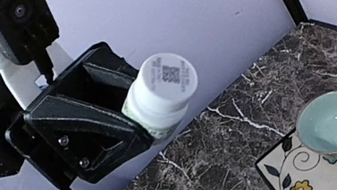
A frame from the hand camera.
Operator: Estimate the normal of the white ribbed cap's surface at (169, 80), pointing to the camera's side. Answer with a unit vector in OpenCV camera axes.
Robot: x=0.25, y=-0.46, z=-0.85
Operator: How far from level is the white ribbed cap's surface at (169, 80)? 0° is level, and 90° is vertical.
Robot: 58°
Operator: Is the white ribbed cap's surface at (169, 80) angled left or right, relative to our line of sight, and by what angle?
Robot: right by 17°
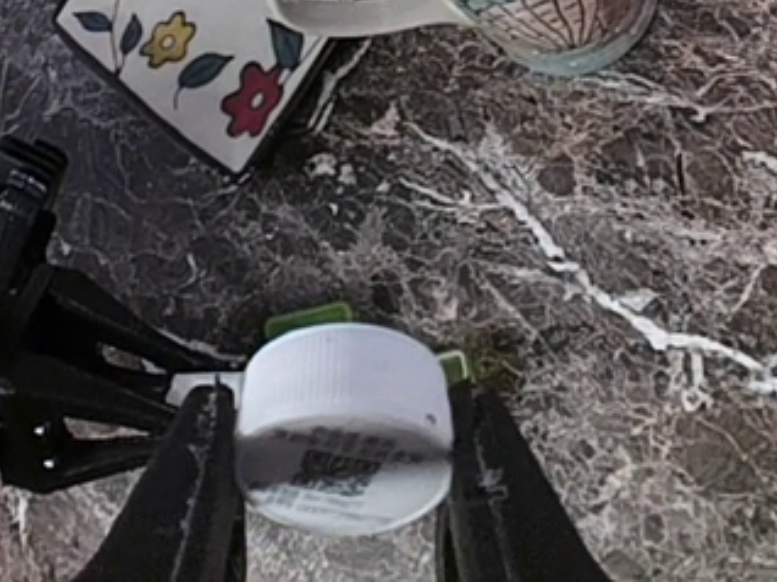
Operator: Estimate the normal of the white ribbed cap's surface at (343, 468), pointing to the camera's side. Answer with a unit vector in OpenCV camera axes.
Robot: x=0.06, y=0.63, z=-0.77
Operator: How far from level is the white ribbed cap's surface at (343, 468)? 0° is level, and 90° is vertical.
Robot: 57°
